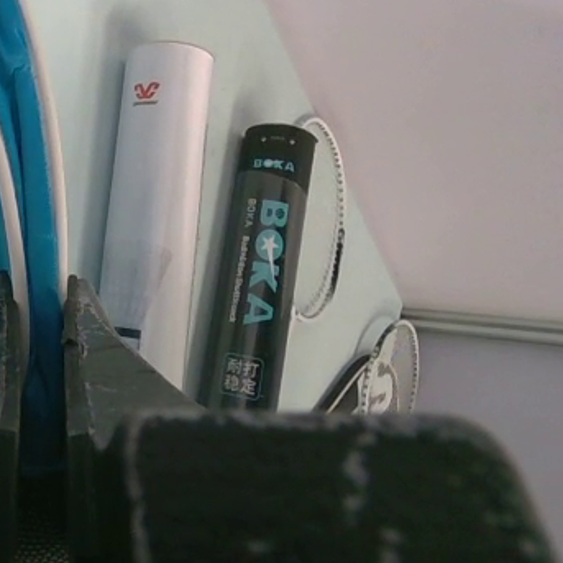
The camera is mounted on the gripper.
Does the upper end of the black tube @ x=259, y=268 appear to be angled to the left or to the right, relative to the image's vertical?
Right.
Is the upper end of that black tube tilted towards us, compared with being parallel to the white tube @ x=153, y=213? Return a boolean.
False
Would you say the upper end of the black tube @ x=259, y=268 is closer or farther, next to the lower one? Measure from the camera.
Farther.
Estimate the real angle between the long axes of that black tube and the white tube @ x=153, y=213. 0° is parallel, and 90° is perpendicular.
10 deg.
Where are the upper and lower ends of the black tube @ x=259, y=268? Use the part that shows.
x=282, y=124 and x=235, y=414
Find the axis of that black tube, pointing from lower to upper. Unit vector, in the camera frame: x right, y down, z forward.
(0.16, -0.97, 0.18)
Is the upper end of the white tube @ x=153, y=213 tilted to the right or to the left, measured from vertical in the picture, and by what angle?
Right by 4 deg.
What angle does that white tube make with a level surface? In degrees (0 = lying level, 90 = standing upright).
1 deg.
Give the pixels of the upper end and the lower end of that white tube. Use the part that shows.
x=166, y=42 and x=140, y=384
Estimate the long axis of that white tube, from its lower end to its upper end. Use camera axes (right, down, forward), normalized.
(0.07, -1.00, 0.02)
